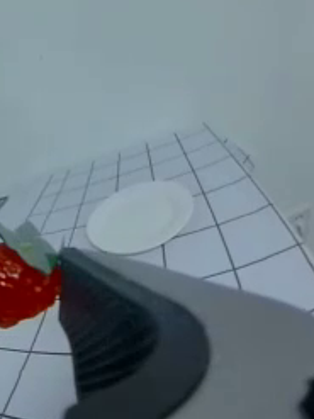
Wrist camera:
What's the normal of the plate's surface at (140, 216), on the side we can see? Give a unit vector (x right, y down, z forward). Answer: (-0.25, -0.74, -0.62)
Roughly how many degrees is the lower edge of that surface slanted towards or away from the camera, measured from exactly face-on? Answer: Towards by 49°
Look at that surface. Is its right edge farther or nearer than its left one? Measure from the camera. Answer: Nearer
